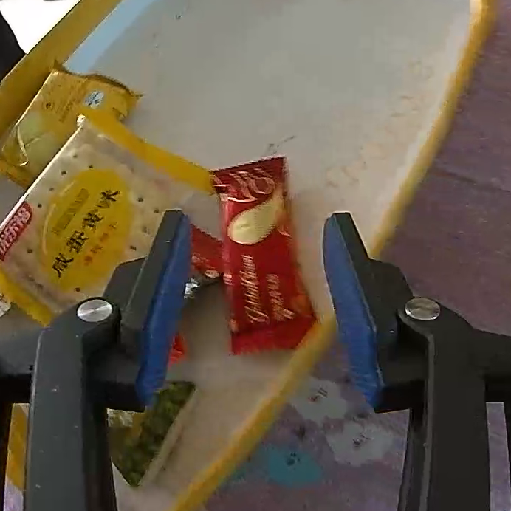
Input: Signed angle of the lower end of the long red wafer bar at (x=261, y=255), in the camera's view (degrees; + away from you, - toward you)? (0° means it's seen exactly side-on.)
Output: -21
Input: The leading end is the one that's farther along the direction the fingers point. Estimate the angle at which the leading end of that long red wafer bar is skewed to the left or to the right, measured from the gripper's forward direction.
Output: 6 degrees to the left
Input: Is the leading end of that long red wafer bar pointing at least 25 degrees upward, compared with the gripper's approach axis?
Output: yes
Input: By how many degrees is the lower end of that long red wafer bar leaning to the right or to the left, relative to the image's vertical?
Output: 6 degrees to the right
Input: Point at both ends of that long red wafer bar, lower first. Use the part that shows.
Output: (x=270, y=350) and (x=251, y=159)
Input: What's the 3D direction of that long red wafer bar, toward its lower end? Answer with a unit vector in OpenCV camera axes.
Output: (0.09, 0.93, -0.35)
